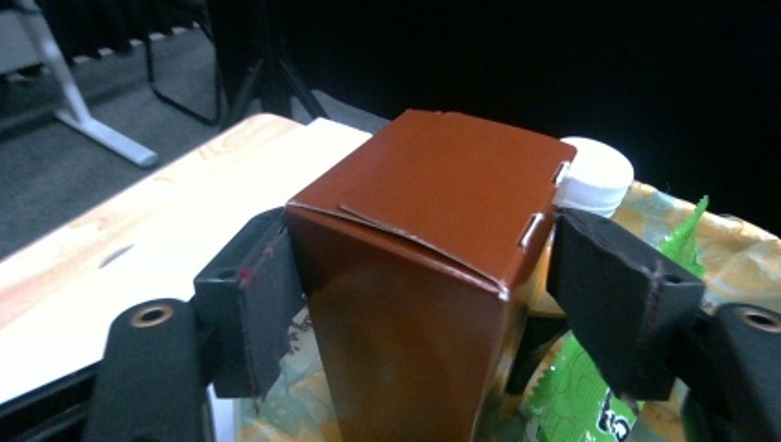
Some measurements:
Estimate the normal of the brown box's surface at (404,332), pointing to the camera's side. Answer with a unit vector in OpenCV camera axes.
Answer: x=-0.47, y=0.49, z=-0.73
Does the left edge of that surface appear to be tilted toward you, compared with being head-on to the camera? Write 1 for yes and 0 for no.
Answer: 0
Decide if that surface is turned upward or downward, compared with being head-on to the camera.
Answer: down
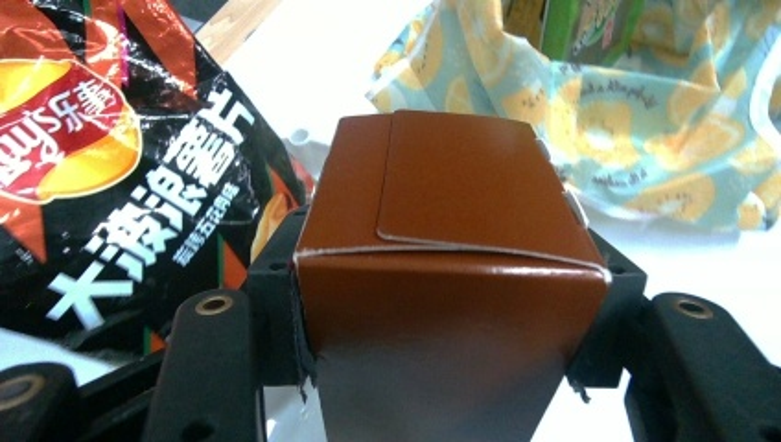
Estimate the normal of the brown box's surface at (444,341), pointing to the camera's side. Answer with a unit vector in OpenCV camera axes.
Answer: x=-0.03, y=0.58, z=-0.81
